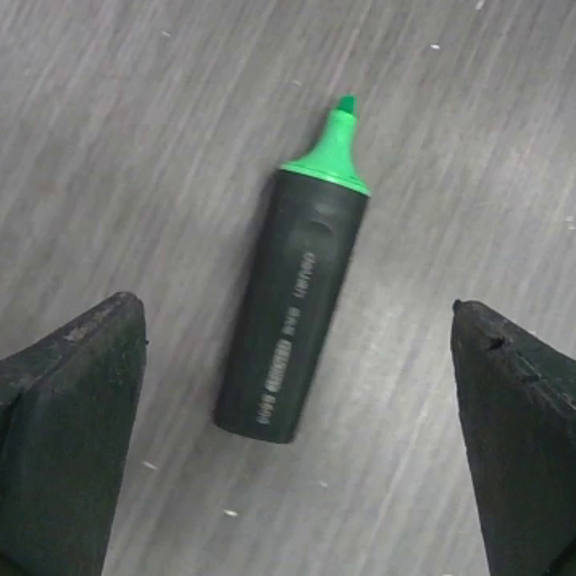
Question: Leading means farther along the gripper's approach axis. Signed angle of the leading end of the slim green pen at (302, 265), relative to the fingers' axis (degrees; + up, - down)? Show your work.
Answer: Ends: upper (348, 96); lower (254, 438)
Axis, lower to upper (right, down, forward): (0.27, -0.96, -0.03)
Fingers: (0.02, -0.82, 0.57)
Result: 36

